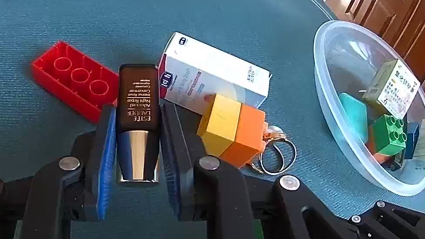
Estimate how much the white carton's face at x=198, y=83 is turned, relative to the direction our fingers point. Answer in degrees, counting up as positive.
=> -22
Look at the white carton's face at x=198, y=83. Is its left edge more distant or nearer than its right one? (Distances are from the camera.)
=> More distant.
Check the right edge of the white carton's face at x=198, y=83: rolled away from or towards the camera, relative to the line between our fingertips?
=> Towards the camera.
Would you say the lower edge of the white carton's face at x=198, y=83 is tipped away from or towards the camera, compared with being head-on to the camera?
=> Away from the camera.
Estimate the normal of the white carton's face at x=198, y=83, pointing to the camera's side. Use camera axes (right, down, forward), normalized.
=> (-0.19, 0.75, -0.63)
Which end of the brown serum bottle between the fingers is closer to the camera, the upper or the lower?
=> The lower end.
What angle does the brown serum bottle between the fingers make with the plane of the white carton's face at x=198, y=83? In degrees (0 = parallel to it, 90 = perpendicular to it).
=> 62°.
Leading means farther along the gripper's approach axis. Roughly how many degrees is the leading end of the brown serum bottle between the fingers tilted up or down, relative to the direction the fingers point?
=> Up by 40°.
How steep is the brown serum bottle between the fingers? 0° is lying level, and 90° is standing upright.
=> 13°.
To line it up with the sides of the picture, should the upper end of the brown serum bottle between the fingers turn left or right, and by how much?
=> Turn it left by 1°.
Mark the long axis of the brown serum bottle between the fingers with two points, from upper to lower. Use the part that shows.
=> x=139, y=64 and x=137, y=185
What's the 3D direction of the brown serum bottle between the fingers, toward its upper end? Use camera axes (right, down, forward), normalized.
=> (-0.11, -0.95, 0.30)
